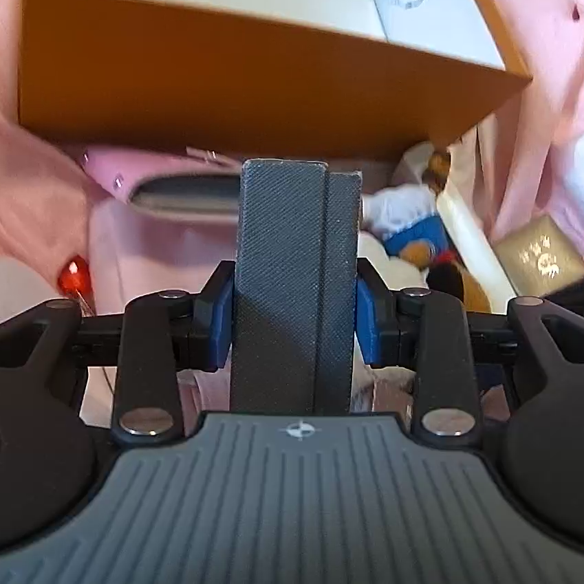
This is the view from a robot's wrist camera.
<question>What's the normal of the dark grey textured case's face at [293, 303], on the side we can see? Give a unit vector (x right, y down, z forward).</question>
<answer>x=0.04, y=0.05, z=-1.00</answer>
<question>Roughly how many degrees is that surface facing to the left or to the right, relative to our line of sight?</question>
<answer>to the right by 2°</answer>
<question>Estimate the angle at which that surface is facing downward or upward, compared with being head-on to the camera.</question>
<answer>downward by 4°</answer>
